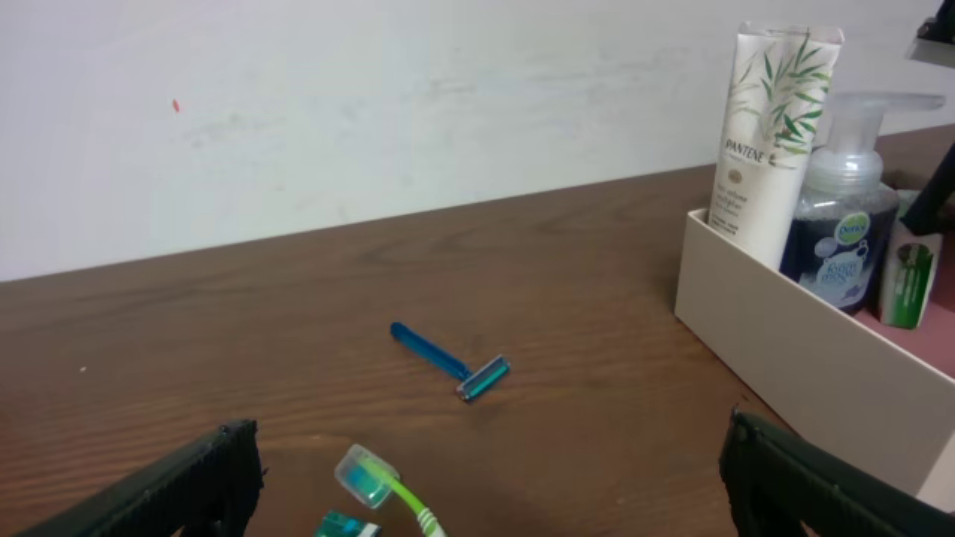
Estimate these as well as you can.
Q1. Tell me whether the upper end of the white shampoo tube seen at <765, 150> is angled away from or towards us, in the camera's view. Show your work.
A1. Ends: upper <790, 20>; lower <743, 264>
Axis, lower to upper (right, down, forward): [-0.06, -0.90, -0.43]
Result: Towards.

